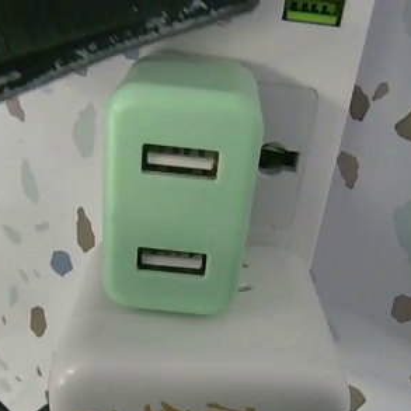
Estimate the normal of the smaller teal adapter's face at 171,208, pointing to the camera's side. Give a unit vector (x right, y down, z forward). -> x=-0.03, y=0.30, z=-0.95
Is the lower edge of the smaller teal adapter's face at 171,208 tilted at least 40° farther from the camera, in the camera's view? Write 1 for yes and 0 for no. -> 0
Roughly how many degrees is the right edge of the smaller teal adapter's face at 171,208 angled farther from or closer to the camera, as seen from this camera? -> 5° closer.
